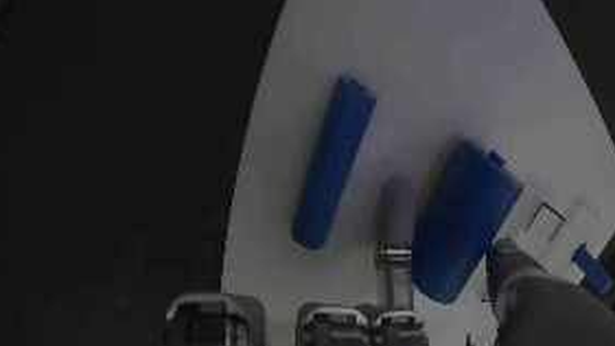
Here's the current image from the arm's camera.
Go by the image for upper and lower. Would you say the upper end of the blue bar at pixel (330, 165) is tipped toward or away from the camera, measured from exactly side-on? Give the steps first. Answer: Ends: upper (359, 83); lower (305, 248)
Axis, lower to upper (right, down, forward): x=0.31, y=-0.87, z=-0.39
Result: Toward
